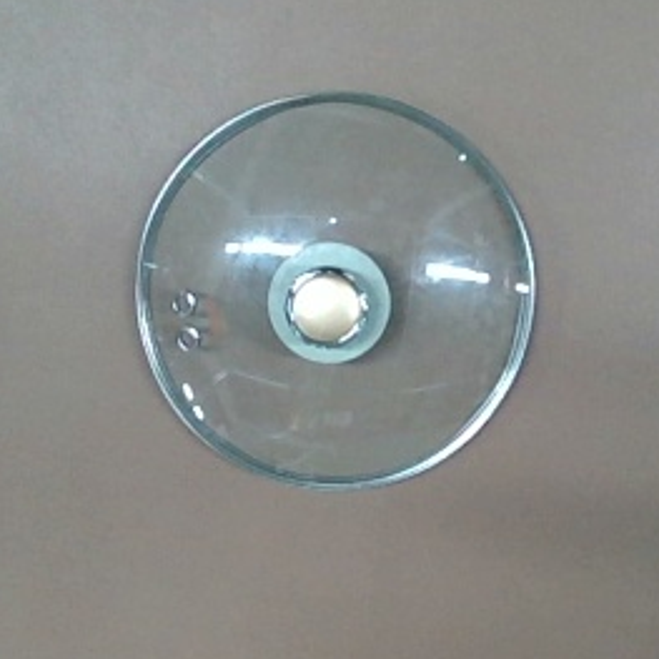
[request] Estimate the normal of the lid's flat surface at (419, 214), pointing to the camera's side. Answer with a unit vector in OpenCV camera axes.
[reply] [-0.04, 0.12, -0.99]
